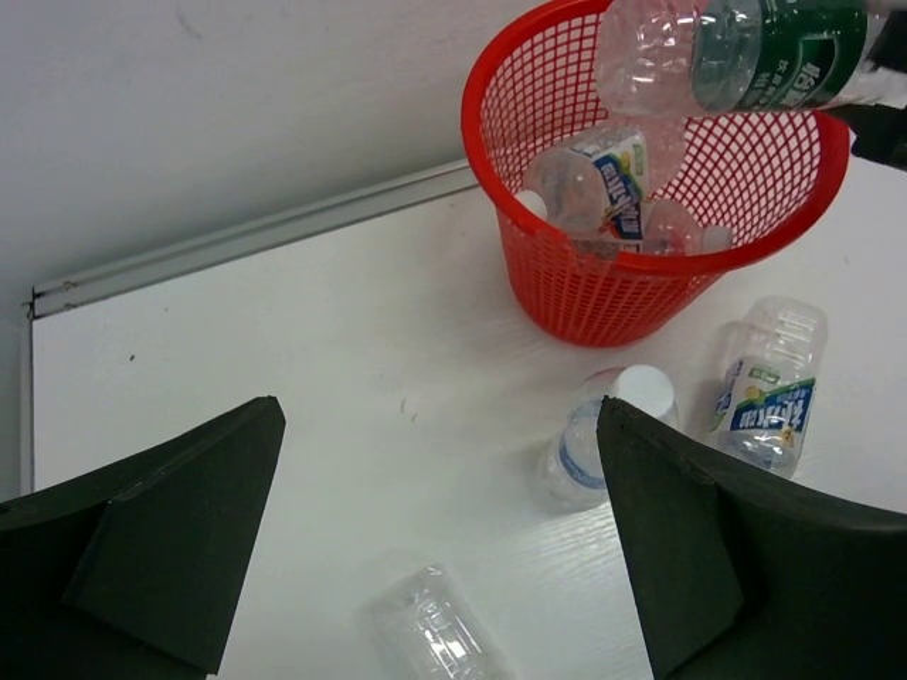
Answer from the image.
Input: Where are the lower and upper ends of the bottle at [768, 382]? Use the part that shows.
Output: [744, 463] and [793, 299]
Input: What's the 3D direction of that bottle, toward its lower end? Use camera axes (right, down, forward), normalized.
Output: (-0.45, 0.83, -0.33)
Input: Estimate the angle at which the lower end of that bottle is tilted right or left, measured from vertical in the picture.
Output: left by 17°
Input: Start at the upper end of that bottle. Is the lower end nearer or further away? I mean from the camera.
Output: nearer
